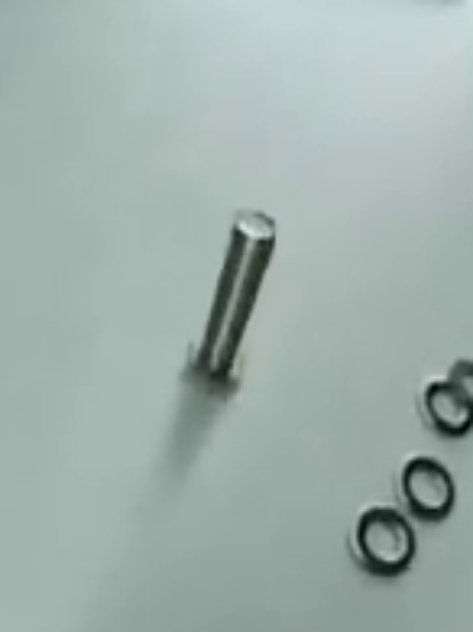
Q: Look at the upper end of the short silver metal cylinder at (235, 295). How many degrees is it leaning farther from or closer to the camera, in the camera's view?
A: 52° closer
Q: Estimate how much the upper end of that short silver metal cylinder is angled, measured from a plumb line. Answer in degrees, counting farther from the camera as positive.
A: -2
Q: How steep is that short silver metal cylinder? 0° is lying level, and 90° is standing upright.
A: 88°
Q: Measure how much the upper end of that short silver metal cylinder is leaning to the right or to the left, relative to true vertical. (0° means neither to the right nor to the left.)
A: 0°
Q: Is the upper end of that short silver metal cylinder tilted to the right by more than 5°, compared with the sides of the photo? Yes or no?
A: yes
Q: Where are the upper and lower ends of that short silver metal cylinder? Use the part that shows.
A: (259, 212) and (208, 379)
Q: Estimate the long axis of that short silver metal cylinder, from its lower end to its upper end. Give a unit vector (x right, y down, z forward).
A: (0.20, -0.57, -0.79)
